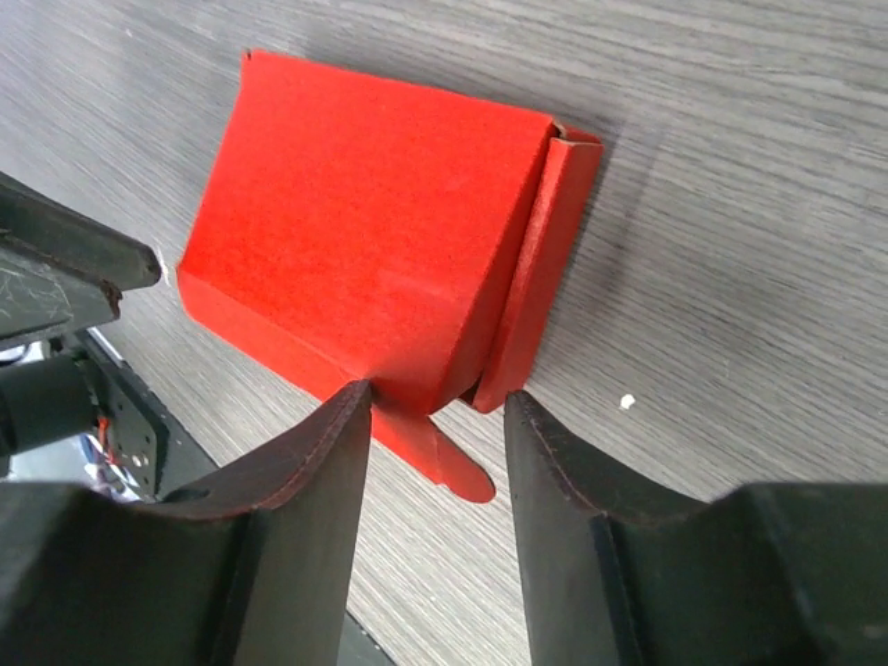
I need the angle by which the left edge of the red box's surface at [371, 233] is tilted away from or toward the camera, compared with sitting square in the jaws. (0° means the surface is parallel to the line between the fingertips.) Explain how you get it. Normal (right, down, forward): x=-0.49, y=-0.09, z=-0.87
Line between the fingertips: x=1.00, y=0.01, z=0.00
Result: away by 29 degrees
